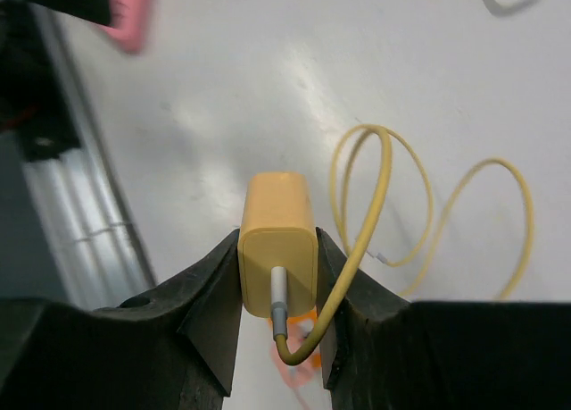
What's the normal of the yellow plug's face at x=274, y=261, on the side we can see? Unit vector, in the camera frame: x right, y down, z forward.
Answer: [0.01, 0.42, -0.91]
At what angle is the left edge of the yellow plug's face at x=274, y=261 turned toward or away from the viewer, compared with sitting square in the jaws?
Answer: 2° toward the viewer
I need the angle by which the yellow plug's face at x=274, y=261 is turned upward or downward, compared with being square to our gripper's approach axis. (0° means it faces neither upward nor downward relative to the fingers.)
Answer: 27° upward
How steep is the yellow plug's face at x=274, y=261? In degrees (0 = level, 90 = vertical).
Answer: 27°
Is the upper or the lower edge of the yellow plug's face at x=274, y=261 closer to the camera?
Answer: the upper edge
